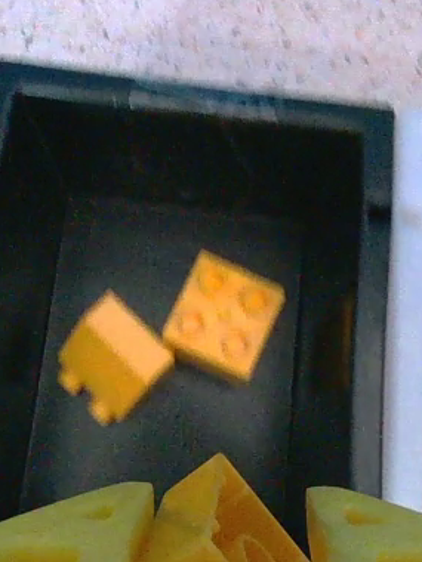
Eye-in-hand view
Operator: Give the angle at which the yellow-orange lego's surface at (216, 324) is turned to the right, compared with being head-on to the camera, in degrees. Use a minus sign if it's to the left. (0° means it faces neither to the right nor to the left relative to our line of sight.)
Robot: 3
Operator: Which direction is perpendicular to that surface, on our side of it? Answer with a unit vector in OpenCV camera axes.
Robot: (0.05, -0.19, -0.98)
